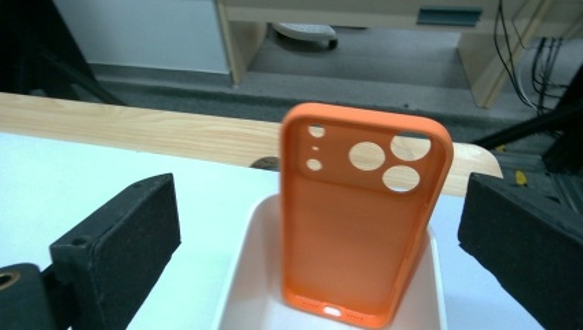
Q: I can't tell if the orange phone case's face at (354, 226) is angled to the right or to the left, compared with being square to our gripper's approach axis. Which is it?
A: left
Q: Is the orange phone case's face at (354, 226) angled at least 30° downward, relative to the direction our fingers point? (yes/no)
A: no
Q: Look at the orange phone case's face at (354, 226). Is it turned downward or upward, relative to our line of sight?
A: down
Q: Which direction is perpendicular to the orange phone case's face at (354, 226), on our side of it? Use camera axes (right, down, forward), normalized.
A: [-0.29, 0.53, -0.79]
